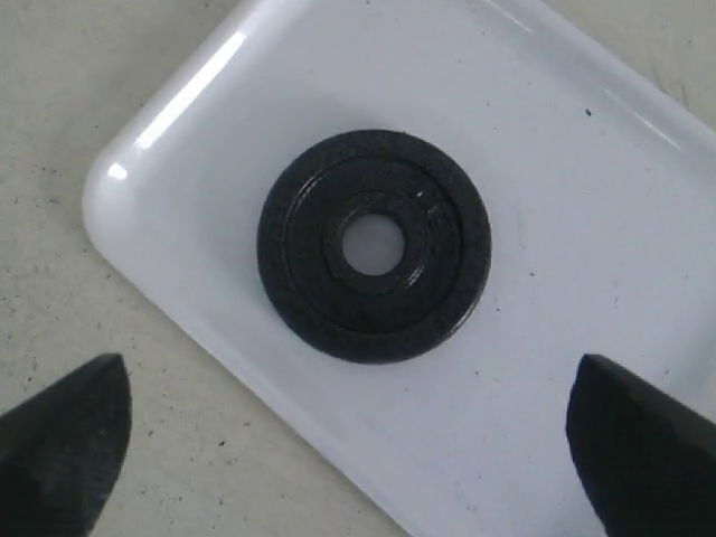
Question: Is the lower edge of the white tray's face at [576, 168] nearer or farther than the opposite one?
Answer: nearer

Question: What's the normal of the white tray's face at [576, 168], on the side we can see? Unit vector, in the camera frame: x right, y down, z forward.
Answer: x=0.00, y=-0.10, z=-0.99

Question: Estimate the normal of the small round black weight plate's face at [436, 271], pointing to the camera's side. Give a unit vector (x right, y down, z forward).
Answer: x=-0.04, y=-0.09, z=-1.00

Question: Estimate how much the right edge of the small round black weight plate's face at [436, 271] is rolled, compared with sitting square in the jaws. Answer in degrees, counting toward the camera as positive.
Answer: 4

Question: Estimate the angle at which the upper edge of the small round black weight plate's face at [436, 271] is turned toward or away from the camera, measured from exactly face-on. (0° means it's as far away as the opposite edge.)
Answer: 5° away

